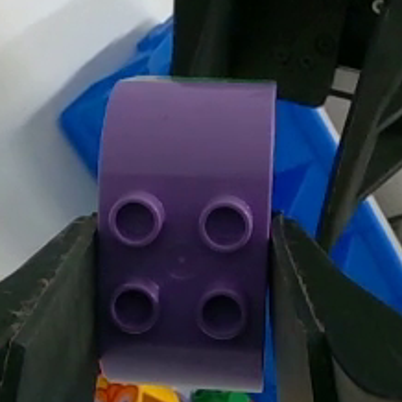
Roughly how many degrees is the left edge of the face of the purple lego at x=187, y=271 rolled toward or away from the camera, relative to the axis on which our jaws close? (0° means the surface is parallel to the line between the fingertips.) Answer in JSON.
{"direction": "away", "degrees": 4}

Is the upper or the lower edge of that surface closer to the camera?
upper

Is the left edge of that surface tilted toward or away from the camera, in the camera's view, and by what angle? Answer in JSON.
{"direction": "away", "degrees": 6}

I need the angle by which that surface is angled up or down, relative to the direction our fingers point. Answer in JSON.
{"direction": "up", "degrees": 45}

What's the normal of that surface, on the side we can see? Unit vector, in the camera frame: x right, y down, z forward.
x=-0.08, y=0.17, z=-0.98

